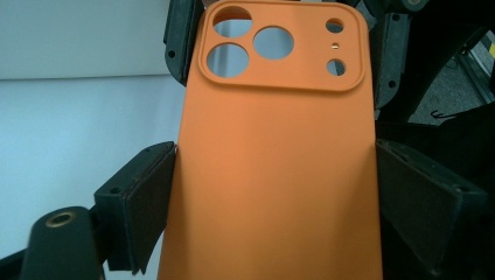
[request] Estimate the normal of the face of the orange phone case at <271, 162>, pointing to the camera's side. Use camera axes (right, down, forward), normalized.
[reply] (-0.02, -0.28, -0.96)
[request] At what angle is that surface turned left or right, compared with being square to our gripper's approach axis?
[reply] 1 degree left
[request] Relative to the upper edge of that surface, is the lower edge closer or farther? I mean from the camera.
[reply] Closer
